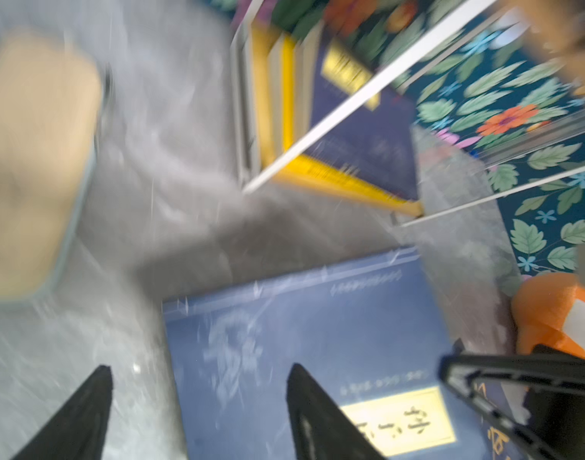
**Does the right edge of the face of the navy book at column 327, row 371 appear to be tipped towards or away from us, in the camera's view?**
away

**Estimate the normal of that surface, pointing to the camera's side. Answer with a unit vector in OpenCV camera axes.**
[0.32, -0.16, -0.93]

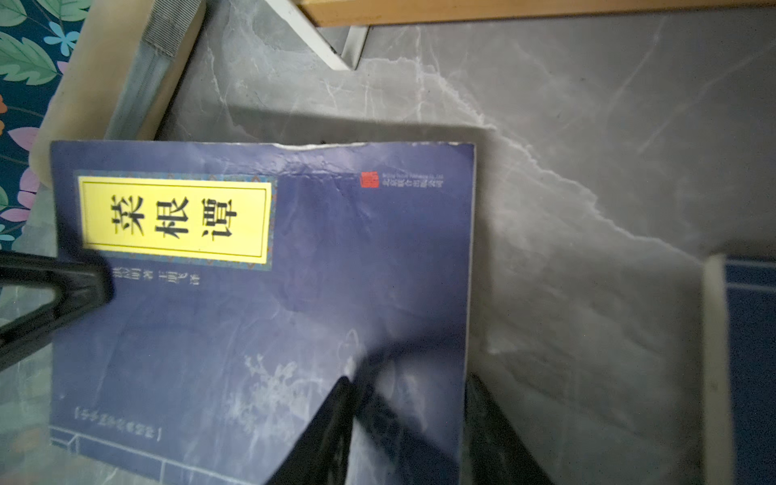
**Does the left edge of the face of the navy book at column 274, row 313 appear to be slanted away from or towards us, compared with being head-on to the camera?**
away

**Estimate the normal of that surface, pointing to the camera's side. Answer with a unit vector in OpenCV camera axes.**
[-0.25, -0.08, -0.96]

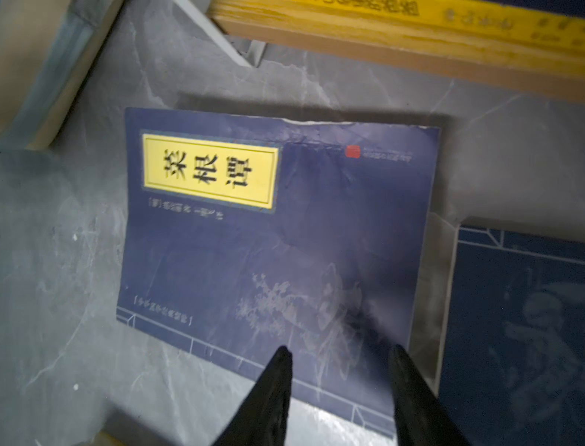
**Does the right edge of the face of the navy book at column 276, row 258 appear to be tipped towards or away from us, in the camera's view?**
towards

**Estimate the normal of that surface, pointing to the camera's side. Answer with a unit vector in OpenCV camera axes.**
[-0.44, 0.00, -0.90]

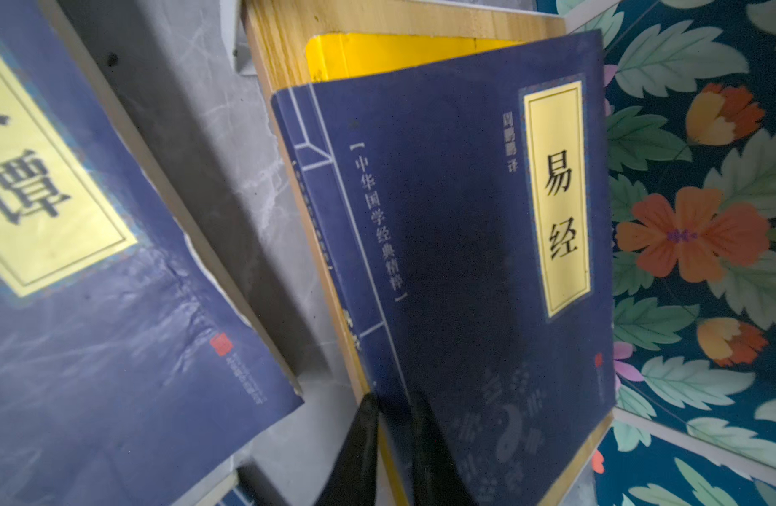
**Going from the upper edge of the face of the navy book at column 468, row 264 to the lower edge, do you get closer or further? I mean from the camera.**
further

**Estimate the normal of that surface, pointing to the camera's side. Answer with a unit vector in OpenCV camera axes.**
[0.46, 0.09, -0.88]

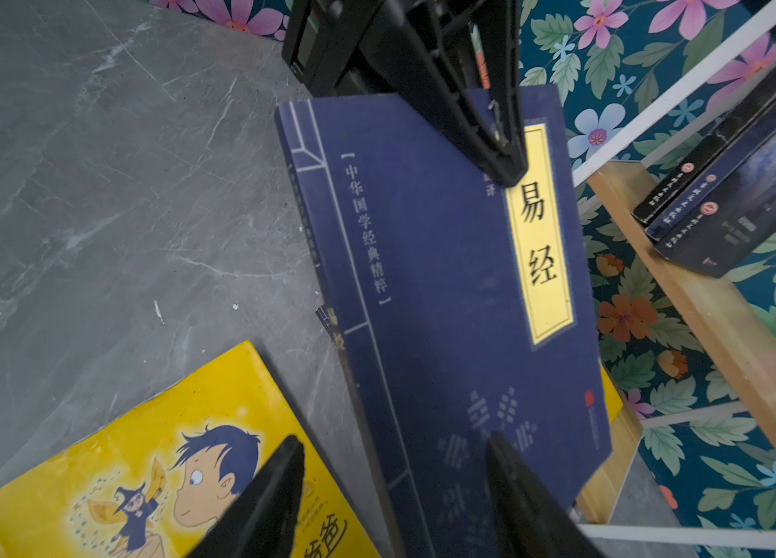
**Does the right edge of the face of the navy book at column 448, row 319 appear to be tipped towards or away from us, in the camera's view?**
away

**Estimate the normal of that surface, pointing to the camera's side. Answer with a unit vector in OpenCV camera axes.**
[0.50, -0.06, -0.87]

